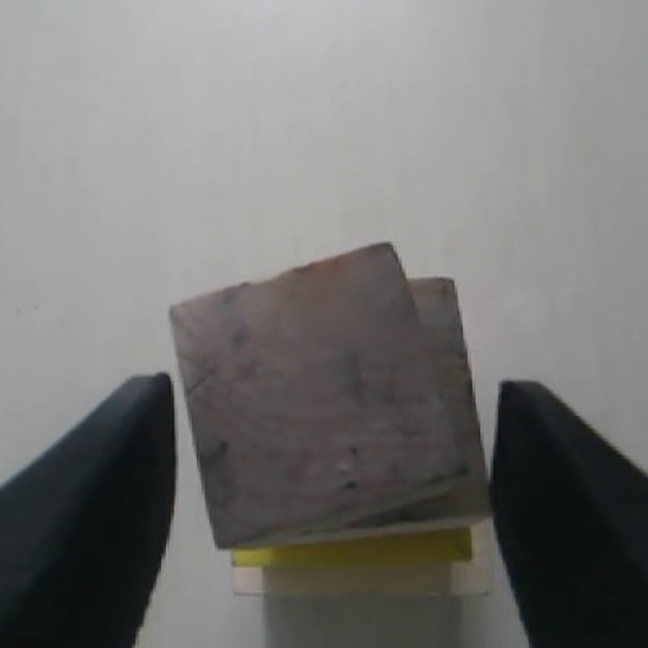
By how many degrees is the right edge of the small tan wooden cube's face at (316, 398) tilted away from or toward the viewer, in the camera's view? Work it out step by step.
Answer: Normal (right, down, forward): x=-0.05, y=-0.23, z=-0.97
Result: 3 deg toward
